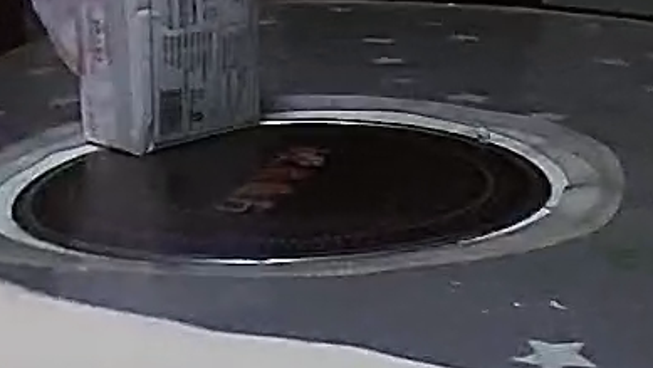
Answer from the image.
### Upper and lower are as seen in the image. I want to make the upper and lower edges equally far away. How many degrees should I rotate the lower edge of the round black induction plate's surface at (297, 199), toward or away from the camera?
Turn it away from the camera by 74 degrees.

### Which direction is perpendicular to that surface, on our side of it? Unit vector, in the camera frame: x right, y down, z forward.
x=-0.02, y=-0.96, z=-0.27

